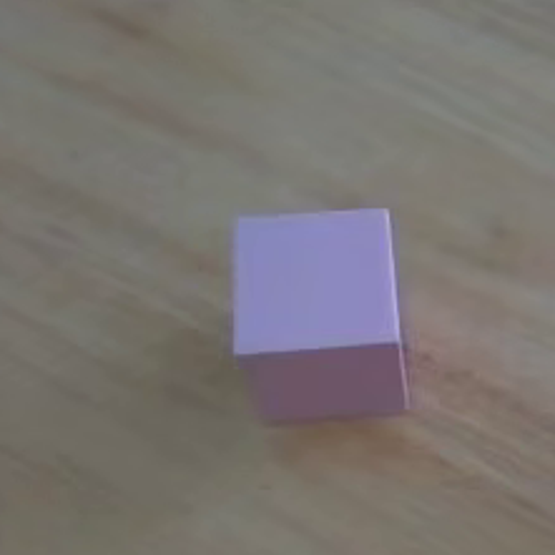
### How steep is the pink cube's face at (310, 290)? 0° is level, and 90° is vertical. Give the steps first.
Normal (right, down, forward): [-0.19, -0.53, -0.83]
Up: [-0.17, -0.54, -0.83]
Result: 1 degree

